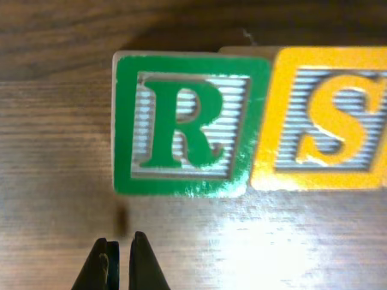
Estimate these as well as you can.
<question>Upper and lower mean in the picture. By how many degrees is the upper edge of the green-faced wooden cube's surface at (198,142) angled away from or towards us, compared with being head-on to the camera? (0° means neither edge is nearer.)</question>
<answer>19 degrees towards us</answer>
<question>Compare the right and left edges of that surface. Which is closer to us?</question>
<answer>the left edge</answer>
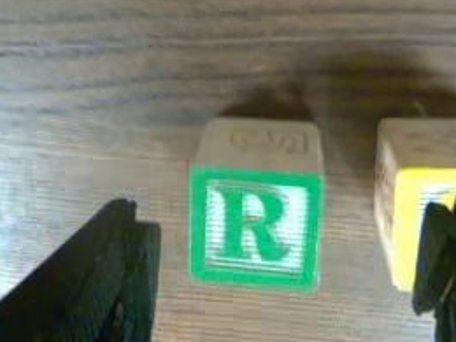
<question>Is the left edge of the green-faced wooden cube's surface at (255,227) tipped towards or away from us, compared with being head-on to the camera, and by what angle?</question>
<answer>4 degrees away from us</answer>
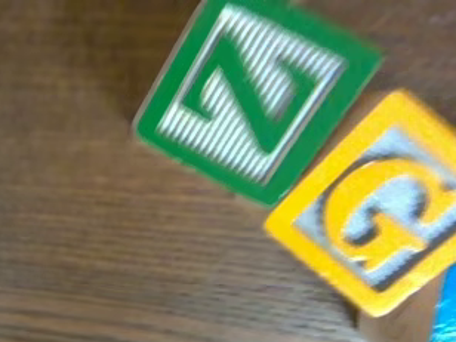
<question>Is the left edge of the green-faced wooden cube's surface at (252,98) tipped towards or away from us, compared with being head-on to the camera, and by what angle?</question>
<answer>12 degrees towards us</answer>
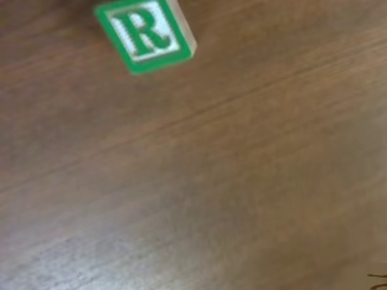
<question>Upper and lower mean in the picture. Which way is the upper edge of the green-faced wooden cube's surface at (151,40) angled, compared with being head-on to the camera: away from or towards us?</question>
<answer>towards us</answer>
